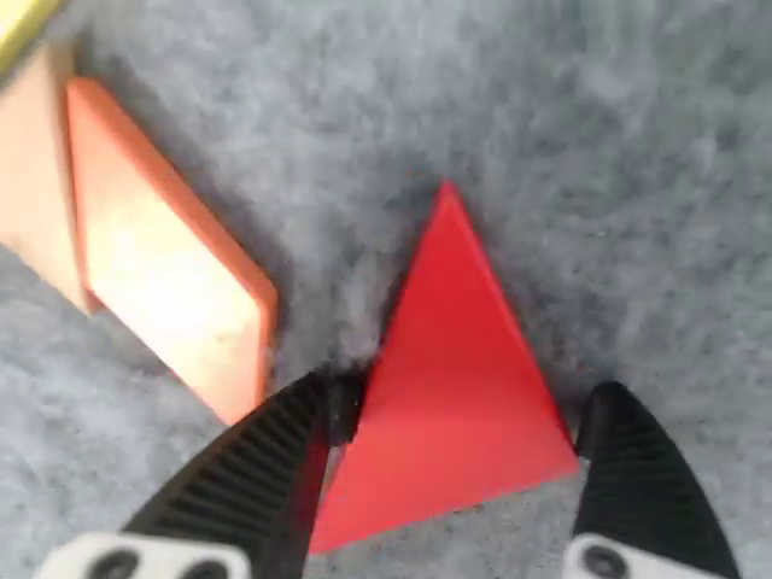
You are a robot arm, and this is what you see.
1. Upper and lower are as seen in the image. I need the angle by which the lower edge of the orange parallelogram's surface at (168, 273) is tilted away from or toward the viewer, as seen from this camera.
27° away from the viewer
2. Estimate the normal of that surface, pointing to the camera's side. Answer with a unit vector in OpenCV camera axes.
[-0.07, 0.45, -0.89]
